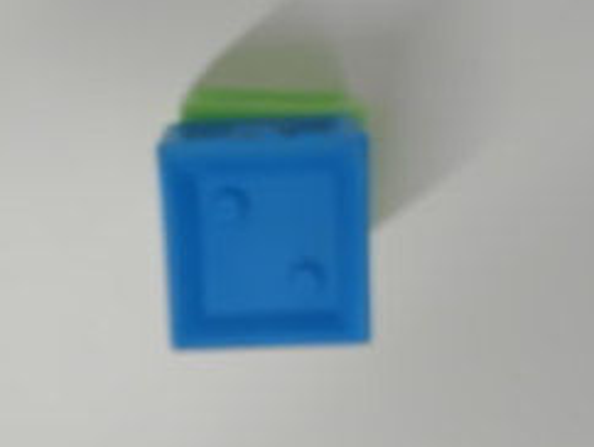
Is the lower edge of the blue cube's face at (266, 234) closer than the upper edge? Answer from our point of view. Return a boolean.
False

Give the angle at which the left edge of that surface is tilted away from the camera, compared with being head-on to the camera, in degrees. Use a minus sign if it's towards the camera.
-2

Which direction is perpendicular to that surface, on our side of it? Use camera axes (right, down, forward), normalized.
[0.05, 0.17, -0.98]

